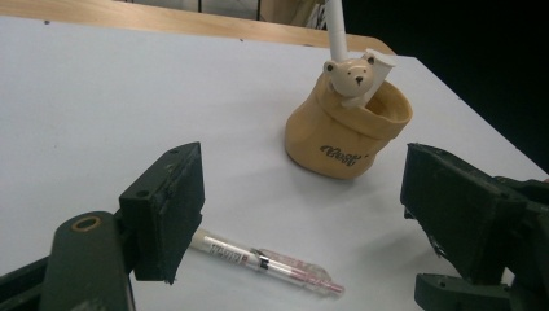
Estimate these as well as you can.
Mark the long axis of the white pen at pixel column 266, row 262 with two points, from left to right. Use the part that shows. column 192, row 237 and column 344, row 288
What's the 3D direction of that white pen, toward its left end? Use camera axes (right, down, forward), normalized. x=-0.91, y=-0.37, z=-0.17
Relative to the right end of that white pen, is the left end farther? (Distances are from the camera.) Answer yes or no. no
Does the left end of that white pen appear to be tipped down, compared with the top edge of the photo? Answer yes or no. no
